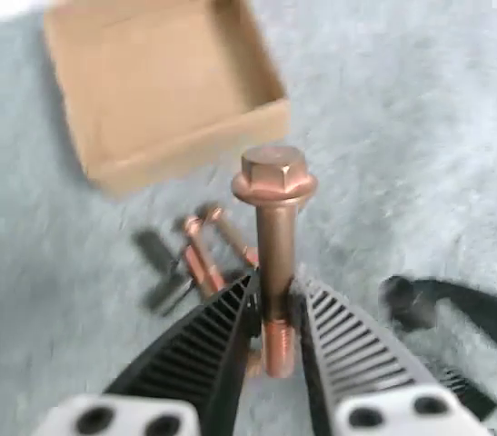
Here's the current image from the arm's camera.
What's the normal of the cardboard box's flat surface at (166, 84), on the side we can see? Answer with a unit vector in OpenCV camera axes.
[-0.10, -0.21, -0.97]
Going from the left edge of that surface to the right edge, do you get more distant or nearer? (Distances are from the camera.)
nearer
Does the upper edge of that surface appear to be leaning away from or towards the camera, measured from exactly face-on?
away
